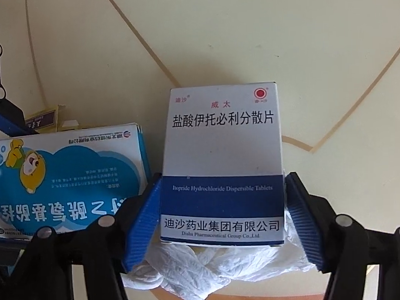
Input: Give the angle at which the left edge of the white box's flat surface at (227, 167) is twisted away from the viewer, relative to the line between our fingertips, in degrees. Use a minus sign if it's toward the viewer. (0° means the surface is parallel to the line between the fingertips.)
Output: 4
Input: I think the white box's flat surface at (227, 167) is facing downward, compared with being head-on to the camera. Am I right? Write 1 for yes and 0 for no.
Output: 0
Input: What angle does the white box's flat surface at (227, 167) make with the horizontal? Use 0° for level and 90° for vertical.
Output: 11 deg
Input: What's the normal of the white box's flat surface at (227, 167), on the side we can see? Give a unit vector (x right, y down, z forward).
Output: x=-0.17, y=-0.32, z=-0.93
